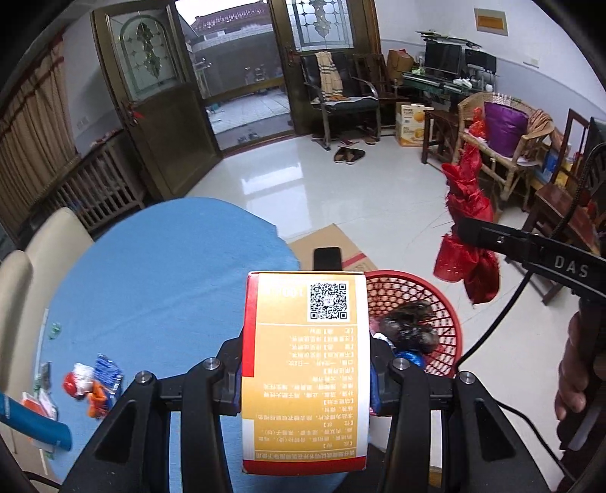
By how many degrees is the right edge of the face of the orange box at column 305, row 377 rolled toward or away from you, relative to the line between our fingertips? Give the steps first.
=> Normal (right, down, forward): x=0.06, y=-0.45, z=-0.89
Line between the fingertips: x=1.00, y=0.01, z=0.01
Result: Away from me by 3 deg
